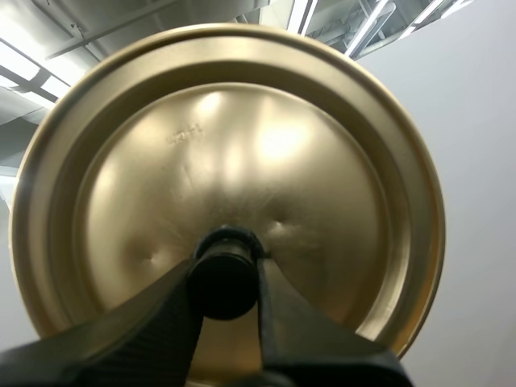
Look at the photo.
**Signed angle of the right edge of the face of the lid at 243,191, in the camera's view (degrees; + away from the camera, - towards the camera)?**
-2

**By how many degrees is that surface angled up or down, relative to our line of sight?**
Down by 2 degrees.

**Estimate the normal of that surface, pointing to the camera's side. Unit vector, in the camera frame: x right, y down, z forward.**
[0.01, 0.04, -1.00]

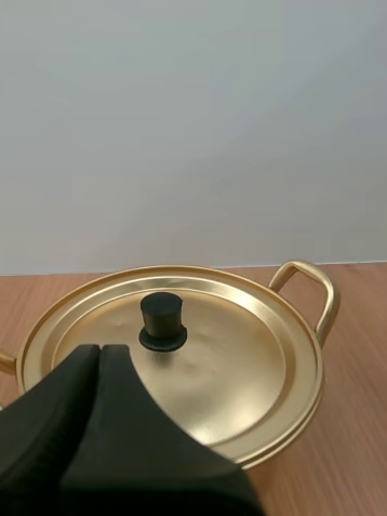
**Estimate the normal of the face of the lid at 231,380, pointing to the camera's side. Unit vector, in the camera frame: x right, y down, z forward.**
[0.03, -0.90, -0.44]

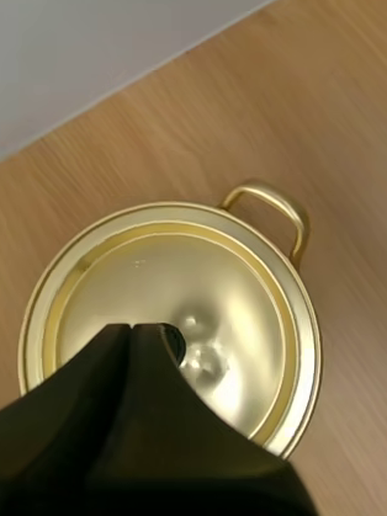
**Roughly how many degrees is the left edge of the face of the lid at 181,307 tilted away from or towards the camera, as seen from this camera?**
Away by 6 degrees.

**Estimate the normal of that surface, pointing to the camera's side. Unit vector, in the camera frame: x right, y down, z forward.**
[-0.07, -0.16, -0.98]

